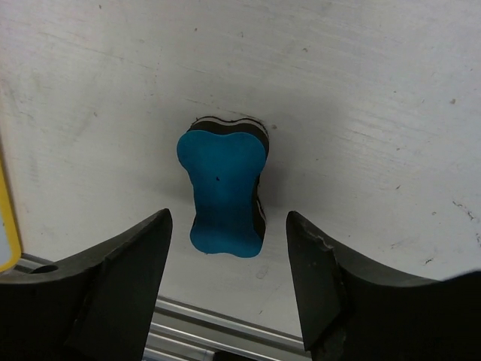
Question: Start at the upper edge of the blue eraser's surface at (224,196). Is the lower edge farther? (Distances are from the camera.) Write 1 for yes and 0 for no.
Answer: 1

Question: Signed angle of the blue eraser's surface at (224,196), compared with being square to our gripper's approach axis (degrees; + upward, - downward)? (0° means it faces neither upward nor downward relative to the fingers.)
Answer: 18

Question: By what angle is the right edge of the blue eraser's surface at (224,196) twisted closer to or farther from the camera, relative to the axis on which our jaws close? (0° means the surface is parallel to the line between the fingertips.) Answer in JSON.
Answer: {"direction": "closer", "degrees": 7}

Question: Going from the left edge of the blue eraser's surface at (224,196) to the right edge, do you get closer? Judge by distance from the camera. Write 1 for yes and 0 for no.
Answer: 1

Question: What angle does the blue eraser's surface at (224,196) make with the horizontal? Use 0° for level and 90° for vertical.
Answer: 2°

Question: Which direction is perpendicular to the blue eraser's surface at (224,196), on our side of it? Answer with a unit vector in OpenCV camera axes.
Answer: (-0.13, 0.52, -0.84)

